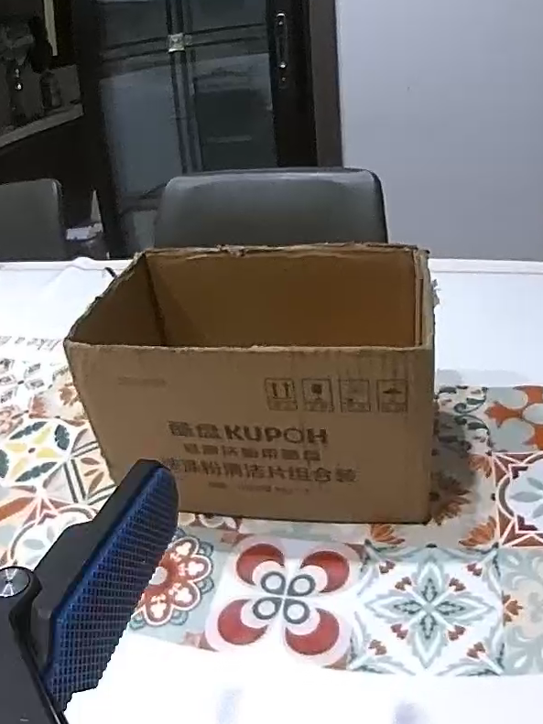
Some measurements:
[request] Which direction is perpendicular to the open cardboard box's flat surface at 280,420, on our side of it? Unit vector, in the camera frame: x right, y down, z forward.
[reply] x=-0.20, y=0.58, z=-0.79
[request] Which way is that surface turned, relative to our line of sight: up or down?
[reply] down
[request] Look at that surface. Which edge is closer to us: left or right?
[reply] right
